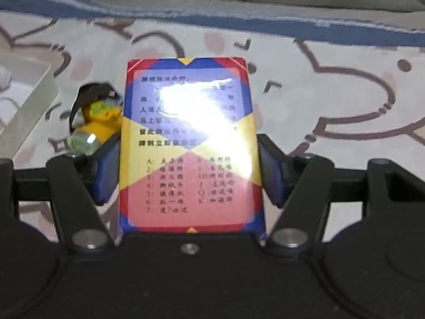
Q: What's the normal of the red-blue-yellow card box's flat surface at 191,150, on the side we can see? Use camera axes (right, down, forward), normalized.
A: (-0.01, -0.30, -0.95)
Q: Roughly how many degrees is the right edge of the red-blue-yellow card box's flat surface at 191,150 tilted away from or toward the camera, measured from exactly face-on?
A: 4° toward.
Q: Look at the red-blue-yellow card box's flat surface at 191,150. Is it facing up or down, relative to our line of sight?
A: Up.
